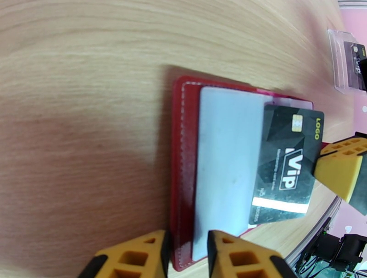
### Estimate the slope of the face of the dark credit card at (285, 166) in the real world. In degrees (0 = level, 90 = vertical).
22°.

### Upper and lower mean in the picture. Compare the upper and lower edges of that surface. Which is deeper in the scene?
The lower edge.

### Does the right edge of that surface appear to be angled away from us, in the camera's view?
Yes.

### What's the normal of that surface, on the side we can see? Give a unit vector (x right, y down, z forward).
x=0.16, y=0.17, z=-0.97

